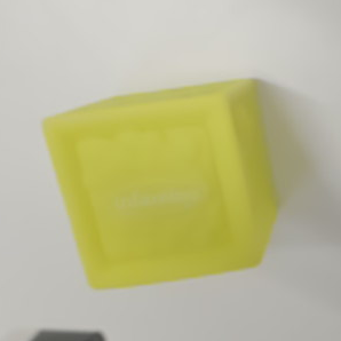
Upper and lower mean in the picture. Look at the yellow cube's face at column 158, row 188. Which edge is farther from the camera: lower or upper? Lower.
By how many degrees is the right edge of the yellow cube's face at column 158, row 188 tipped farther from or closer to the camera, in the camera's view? 17 degrees closer.
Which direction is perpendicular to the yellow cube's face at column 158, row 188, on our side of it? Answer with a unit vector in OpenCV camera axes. (-0.27, 0.20, -0.94)
